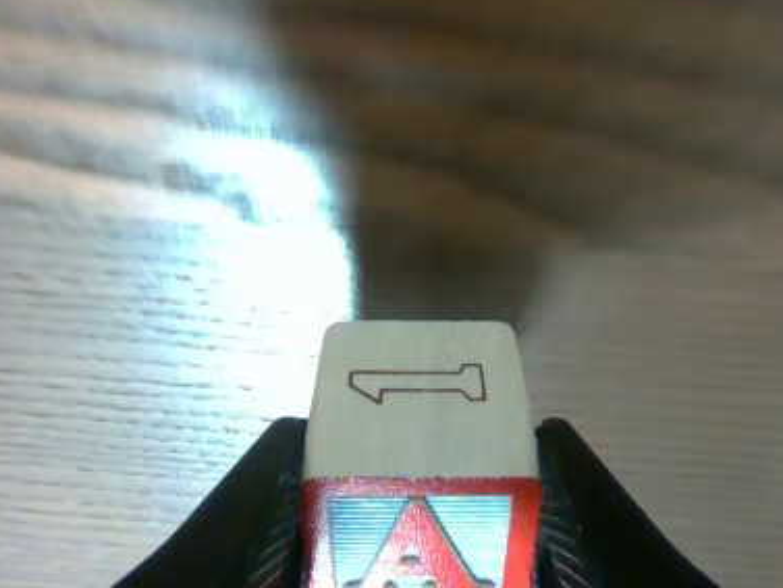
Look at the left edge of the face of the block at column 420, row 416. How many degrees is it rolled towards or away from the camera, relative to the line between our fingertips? 1° away.
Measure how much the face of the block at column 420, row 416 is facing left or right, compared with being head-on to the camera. 0°.
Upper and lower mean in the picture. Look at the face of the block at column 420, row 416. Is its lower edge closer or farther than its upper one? Closer.
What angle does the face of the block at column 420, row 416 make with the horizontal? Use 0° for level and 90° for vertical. 89°.
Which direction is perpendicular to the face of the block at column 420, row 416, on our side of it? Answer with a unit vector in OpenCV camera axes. [-0.03, -0.81, -0.59]
